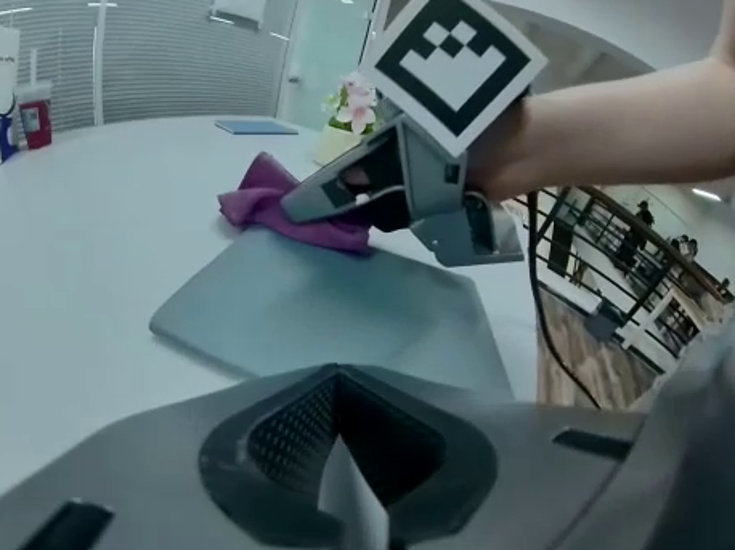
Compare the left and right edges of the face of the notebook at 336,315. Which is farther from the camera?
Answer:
Right.
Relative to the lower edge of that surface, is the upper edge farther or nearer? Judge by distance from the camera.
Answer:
Farther.
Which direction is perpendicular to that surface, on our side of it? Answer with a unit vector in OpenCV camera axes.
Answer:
(0.30, -0.74, -0.61)
